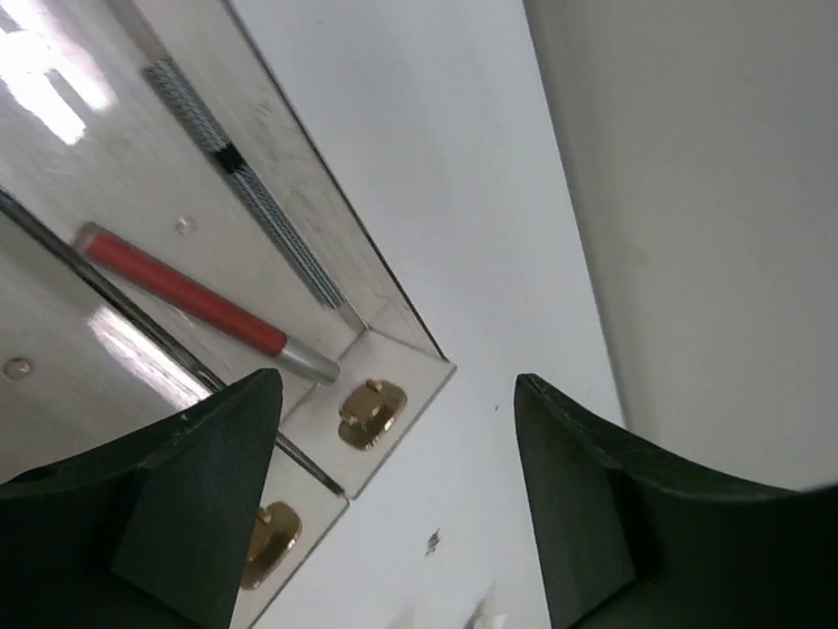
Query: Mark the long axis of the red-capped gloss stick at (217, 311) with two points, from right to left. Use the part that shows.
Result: (337, 378) and (77, 233)
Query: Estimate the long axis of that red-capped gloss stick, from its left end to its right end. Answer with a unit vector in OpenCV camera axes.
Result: [0.54, 0.45, 0.71]
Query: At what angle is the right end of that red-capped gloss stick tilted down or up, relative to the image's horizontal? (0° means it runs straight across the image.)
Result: 29° down.
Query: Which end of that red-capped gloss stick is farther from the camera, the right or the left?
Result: Right.
